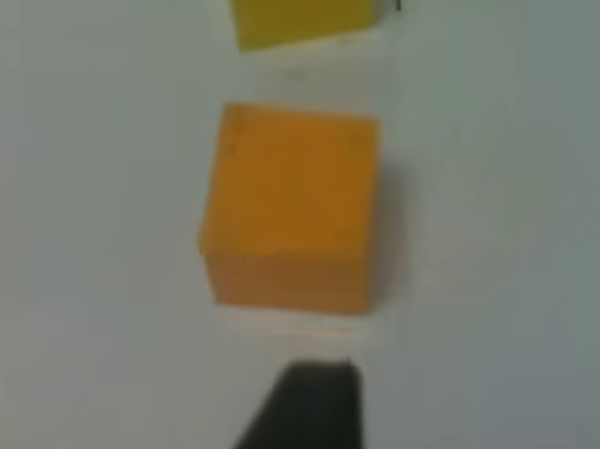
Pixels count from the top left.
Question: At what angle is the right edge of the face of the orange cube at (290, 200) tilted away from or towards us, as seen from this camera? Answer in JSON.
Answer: {"direction": "towards", "degrees": 2}

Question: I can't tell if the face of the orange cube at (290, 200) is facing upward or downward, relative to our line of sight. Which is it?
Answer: up

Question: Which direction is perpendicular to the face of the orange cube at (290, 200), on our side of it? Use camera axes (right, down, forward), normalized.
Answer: (-0.03, -0.46, -0.89)

